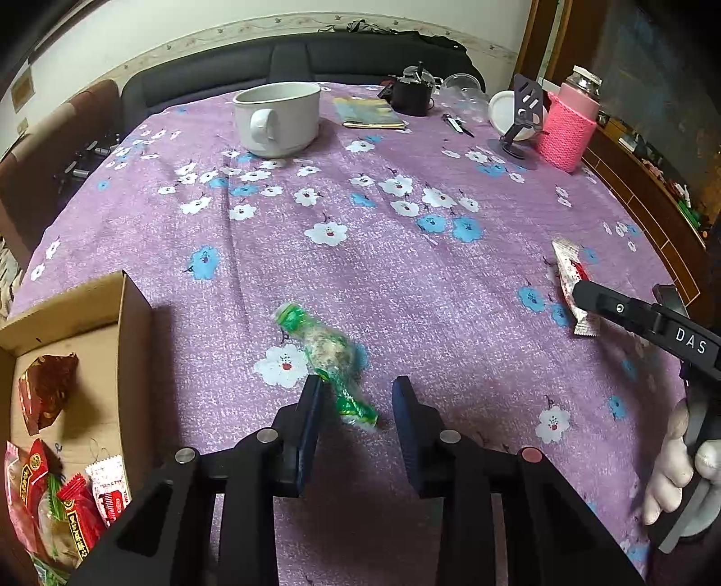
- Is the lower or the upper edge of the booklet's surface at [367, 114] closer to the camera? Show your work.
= Normal (right, down, forward): x=0.12, y=-0.51, z=-0.85
Result: Lower
